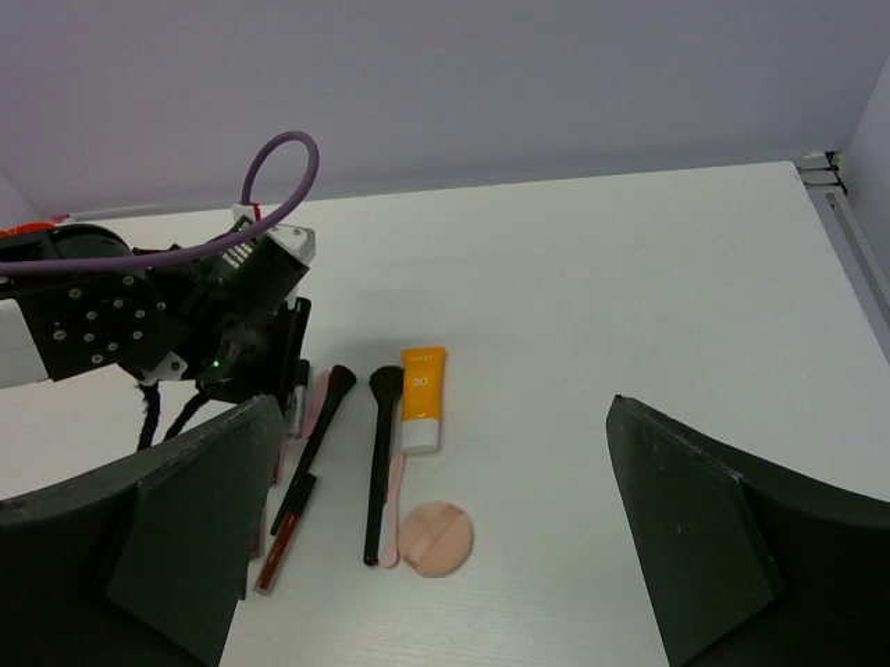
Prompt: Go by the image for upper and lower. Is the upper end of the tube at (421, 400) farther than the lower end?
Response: Yes

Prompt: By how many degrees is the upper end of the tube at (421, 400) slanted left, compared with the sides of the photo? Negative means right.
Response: -2

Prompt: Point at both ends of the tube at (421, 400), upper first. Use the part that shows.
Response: (423, 347) and (419, 455)

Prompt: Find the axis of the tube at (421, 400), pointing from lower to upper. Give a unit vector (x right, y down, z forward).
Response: x=0.00, y=-0.77, z=0.64

